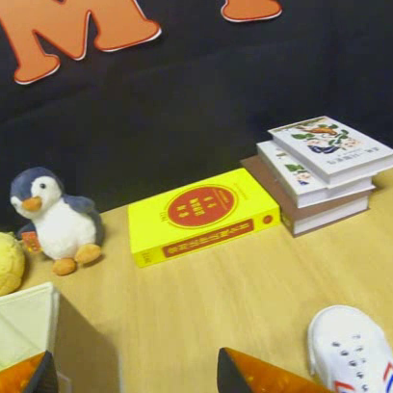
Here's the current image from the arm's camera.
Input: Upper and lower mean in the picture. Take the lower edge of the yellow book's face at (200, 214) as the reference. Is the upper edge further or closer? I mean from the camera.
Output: further
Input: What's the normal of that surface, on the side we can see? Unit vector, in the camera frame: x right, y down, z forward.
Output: x=-0.25, y=-0.81, z=-0.53
